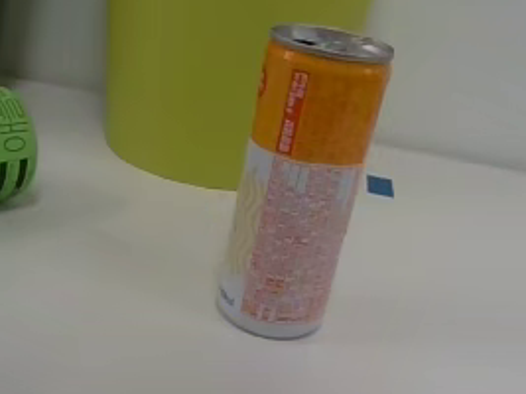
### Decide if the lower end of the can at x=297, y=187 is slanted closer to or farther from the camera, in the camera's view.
Farther from the camera

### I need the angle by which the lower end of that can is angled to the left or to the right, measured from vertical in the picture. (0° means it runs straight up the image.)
13 degrees to the left

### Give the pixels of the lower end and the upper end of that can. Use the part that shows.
x=262, y=336 and x=334, y=30

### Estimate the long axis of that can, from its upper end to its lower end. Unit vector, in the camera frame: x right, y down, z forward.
(-0.19, 0.90, 0.38)

